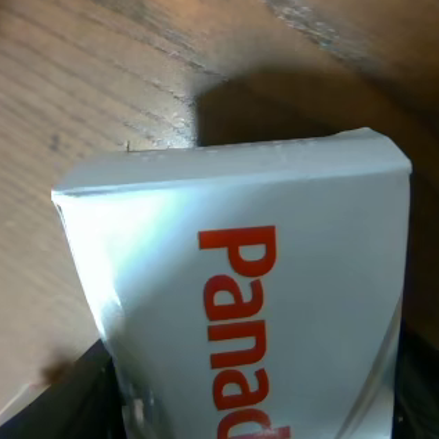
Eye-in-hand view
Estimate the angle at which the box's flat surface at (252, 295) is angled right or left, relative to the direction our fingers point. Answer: 3 degrees right
